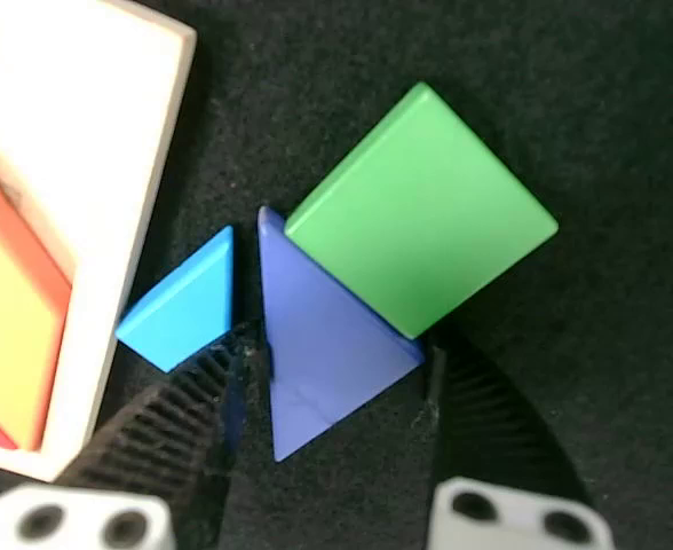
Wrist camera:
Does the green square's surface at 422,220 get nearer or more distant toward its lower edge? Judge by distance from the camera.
more distant
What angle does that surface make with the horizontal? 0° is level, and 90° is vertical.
2 degrees
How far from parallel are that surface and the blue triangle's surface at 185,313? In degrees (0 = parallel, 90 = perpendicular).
2 degrees
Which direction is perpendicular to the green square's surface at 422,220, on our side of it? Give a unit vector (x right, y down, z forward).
[-0.03, 0.53, -0.85]
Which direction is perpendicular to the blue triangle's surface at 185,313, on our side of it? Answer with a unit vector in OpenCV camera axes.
[0.01, 0.53, -0.85]
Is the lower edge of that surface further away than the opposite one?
yes
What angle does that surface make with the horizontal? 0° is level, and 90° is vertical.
2 degrees
